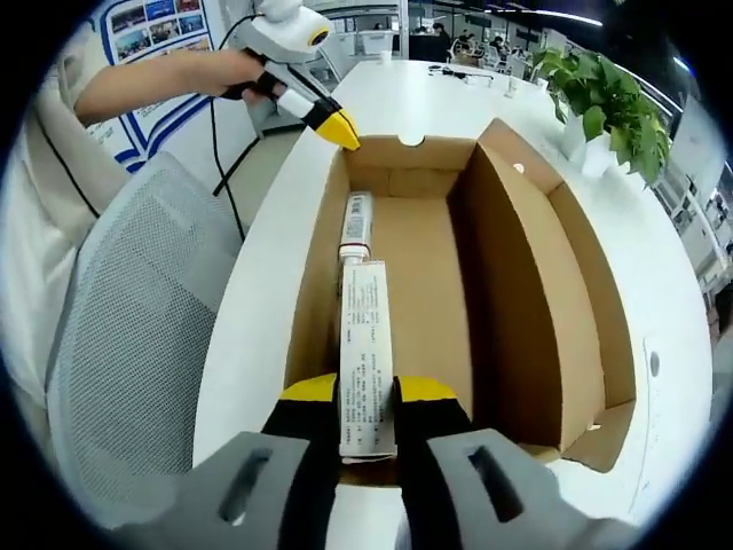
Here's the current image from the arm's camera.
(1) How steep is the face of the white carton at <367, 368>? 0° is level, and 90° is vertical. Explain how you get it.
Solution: Normal (right, down, forward): (0.00, -0.58, -0.82)
Up: (-0.08, -0.52, -0.85)
Result: 6°
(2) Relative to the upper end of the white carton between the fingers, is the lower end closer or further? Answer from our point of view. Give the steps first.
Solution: Ends: lower <366, 458>; upper <366, 261>
Axis, upper to lower (right, down, forward): (0.00, 0.81, -0.58)
Result: closer
